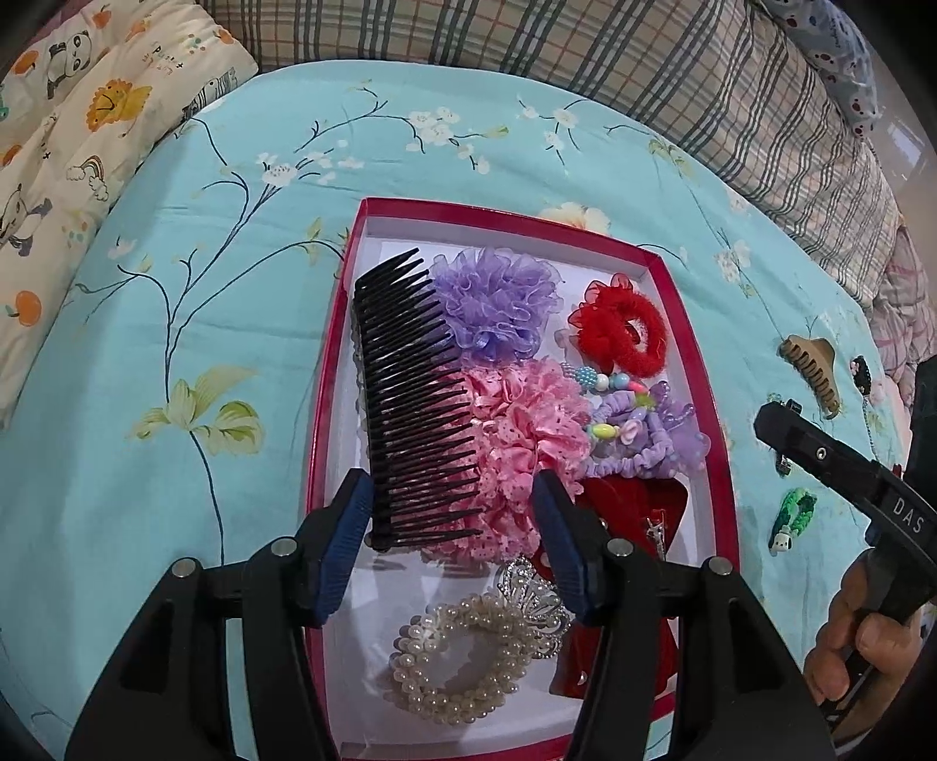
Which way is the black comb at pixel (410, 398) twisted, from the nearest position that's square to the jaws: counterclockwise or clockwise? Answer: counterclockwise
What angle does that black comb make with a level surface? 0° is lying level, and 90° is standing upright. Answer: 3 degrees
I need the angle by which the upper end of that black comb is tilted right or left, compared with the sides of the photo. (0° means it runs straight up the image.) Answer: 7 degrees left
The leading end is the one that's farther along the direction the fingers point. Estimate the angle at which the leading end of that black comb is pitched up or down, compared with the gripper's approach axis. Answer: 49 degrees up
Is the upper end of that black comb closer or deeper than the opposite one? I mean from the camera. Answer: deeper
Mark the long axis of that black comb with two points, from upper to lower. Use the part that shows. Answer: (394, 249) and (430, 547)
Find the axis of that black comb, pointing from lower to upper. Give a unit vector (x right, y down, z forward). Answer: x=-0.18, y=-0.89, z=0.43
